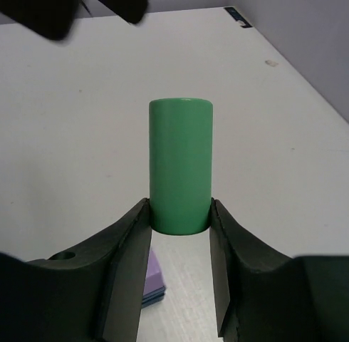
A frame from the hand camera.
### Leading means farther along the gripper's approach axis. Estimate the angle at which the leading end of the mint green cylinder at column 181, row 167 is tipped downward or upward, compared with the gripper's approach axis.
up by 48°

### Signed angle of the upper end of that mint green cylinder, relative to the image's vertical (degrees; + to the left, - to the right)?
-3

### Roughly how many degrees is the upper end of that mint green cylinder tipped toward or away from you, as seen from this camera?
toward by 7°

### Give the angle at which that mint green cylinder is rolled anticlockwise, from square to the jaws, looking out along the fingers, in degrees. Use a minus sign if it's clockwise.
-4

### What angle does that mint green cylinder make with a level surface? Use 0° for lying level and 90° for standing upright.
43°

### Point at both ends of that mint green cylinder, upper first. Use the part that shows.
column 185, row 98 and column 178, row 234

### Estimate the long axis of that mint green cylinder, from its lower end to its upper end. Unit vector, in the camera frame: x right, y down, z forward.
(0.04, -0.99, -0.13)

